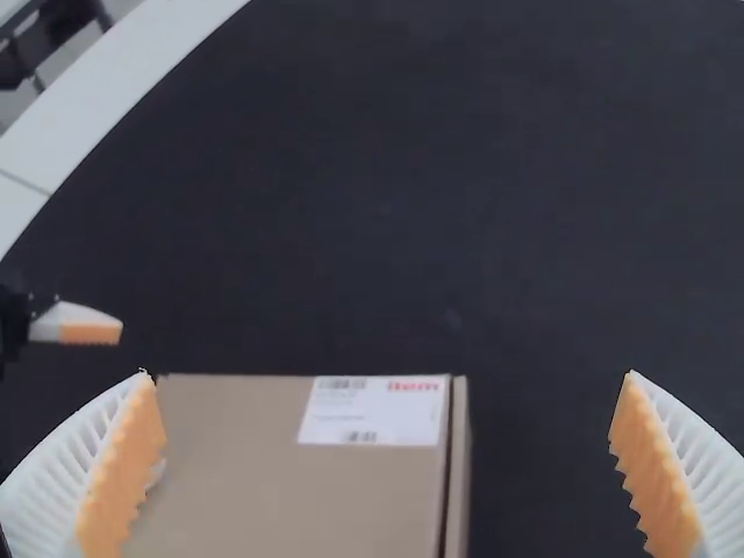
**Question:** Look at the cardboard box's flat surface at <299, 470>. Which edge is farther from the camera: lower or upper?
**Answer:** upper

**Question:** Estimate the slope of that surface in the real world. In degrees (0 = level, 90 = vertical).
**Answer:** 4°

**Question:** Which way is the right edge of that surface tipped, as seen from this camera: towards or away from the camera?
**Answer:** towards

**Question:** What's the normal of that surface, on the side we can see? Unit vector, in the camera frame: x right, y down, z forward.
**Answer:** x=-0.21, y=-0.63, z=-0.75

